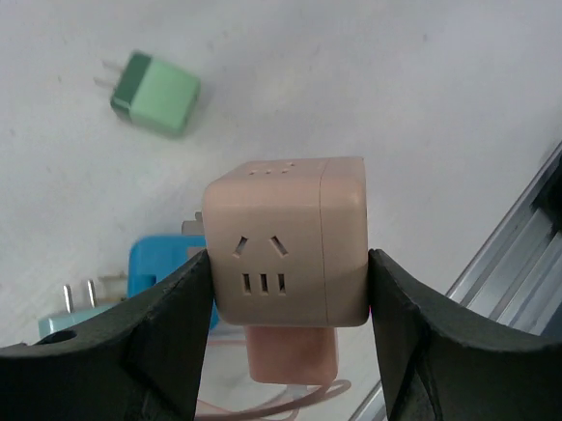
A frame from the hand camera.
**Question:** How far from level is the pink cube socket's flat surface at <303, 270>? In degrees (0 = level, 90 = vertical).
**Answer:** 28 deg

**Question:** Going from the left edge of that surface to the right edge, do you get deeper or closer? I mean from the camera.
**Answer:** Closer

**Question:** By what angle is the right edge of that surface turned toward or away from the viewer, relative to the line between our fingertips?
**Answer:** 7 deg toward the viewer

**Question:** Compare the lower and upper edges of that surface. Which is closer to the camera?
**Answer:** The upper edge

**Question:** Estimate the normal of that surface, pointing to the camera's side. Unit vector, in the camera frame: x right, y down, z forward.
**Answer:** [-0.19, 0.21, -0.96]

